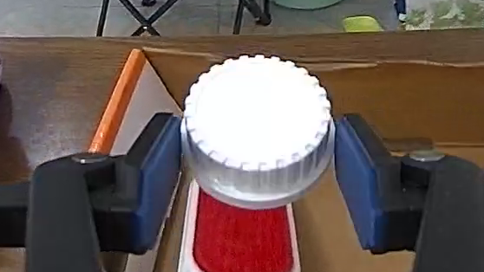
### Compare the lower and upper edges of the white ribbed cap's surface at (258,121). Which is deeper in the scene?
Upper.

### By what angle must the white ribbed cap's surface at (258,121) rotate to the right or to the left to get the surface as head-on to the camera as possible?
Turn it 2° right.

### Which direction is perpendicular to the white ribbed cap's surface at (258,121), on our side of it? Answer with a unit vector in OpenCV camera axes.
(-0.05, -0.63, -0.78)

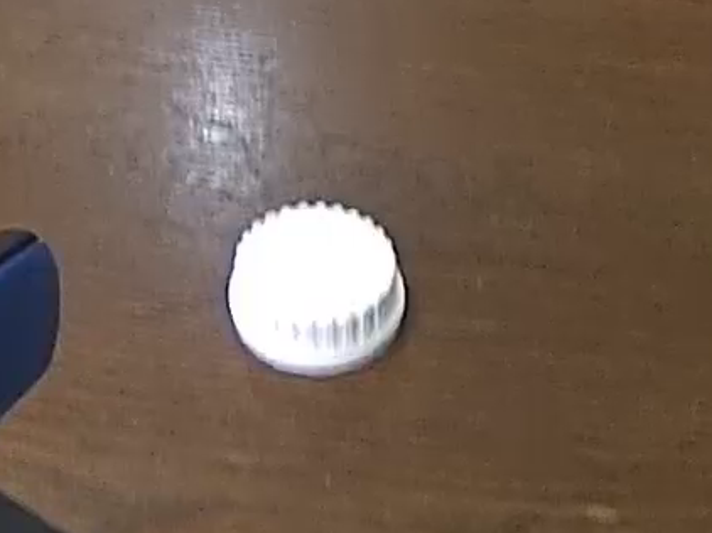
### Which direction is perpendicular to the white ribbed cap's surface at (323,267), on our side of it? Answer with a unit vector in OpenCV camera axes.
(0.03, -0.62, -0.78)

